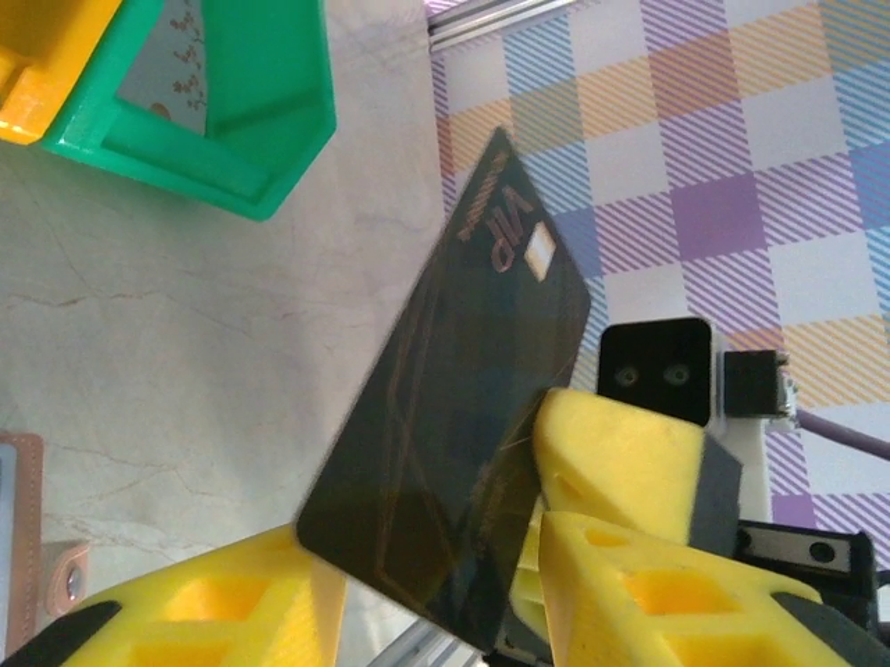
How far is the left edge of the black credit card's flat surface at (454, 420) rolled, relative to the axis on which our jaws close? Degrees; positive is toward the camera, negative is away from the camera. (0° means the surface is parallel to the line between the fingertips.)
50

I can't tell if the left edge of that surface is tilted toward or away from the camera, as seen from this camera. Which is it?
toward

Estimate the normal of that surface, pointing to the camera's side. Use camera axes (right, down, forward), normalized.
(0.77, -0.07, -0.63)

